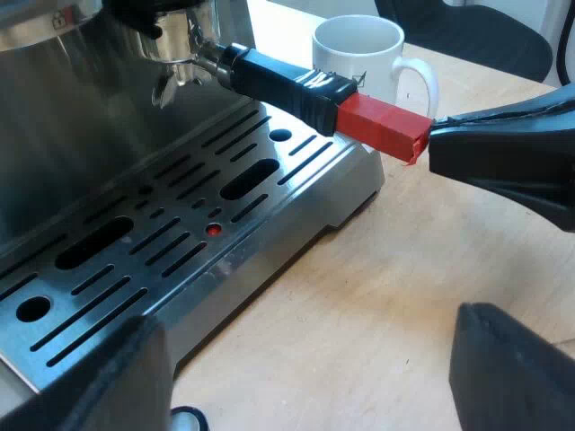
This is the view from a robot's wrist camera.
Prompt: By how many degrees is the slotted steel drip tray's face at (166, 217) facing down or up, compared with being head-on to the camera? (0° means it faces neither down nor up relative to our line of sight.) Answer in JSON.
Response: {"direction": "up", "degrees": 48}

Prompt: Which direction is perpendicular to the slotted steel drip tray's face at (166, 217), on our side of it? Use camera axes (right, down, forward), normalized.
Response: x=-0.02, y=-0.74, z=-0.68

